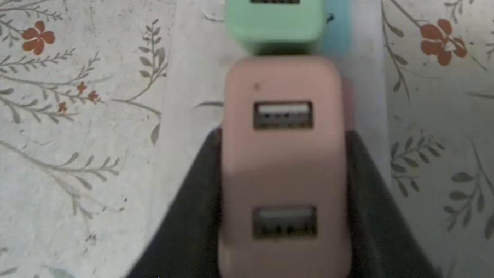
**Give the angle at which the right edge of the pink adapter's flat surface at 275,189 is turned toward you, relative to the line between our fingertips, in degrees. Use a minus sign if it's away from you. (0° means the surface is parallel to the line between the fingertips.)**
1

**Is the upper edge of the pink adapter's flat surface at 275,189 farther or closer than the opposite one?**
Closer

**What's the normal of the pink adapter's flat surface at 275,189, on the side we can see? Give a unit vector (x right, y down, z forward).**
[-0.10, 0.23, -0.97]

